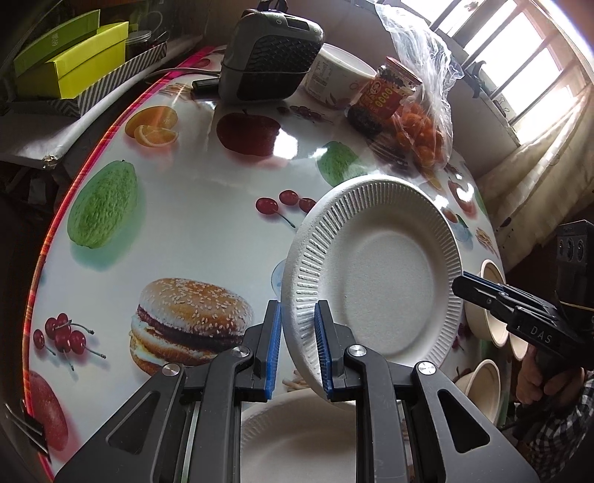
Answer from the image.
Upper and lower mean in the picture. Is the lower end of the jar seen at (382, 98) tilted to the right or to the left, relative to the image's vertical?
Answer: Left
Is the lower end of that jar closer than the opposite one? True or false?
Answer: False
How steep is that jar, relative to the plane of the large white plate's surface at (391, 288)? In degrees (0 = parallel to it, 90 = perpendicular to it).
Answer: 76 degrees
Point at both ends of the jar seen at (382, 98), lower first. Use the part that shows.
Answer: (356, 129) and (407, 68)
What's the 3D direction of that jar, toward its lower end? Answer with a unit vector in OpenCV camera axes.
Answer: x=-0.39, y=0.40, z=0.83
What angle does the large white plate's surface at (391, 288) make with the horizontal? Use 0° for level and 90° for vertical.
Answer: 14 degrees
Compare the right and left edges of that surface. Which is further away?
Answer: Right
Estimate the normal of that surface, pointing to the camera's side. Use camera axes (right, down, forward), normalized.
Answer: x=0.31, y=-0.18, z=-0.93
